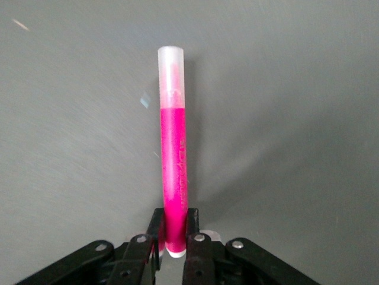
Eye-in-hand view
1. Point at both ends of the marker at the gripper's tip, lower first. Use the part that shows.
(177, 258) and (170, 46)
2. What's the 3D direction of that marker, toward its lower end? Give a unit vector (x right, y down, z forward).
[0.02, 1.00, 0.09]
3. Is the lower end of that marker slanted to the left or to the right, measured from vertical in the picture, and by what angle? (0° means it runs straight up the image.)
To the right by 2°
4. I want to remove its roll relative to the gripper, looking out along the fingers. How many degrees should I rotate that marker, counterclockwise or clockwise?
0°
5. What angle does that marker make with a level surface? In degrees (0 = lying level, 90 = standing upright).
0°
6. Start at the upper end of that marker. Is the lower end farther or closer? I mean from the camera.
Farther
